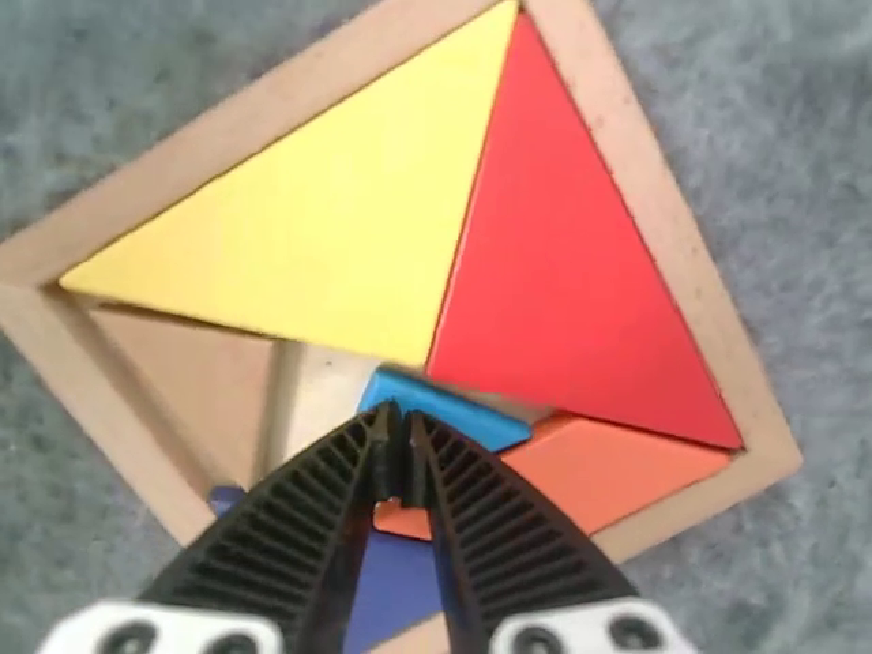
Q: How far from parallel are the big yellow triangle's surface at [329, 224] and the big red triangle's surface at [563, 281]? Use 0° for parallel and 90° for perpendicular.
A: 0 deg
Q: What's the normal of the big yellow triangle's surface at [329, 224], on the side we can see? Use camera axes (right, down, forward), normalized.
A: (0.05, 0.24, -0.97)
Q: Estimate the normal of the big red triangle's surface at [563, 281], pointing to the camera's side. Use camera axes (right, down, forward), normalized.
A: (0.05, 0.23, -0.97)
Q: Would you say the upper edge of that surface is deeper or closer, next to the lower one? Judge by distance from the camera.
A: Closer
